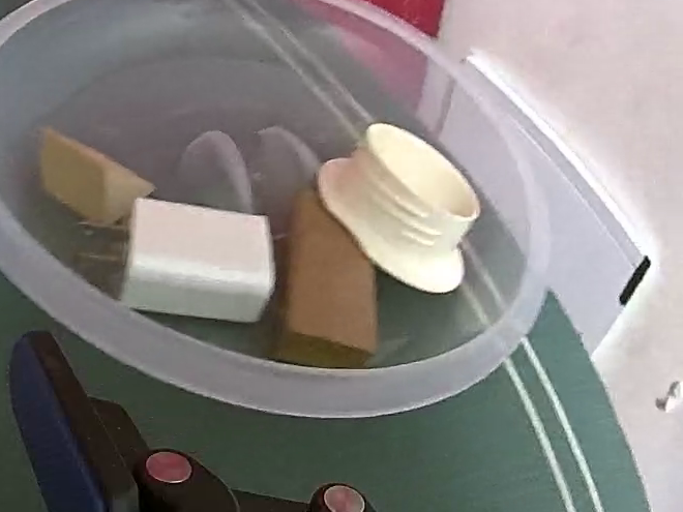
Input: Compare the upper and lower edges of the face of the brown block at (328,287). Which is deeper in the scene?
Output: The upper edge
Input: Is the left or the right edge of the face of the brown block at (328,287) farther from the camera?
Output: The right edge
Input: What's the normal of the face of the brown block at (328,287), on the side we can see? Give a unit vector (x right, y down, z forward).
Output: x=0.34, y=-0.66, z=-0.67
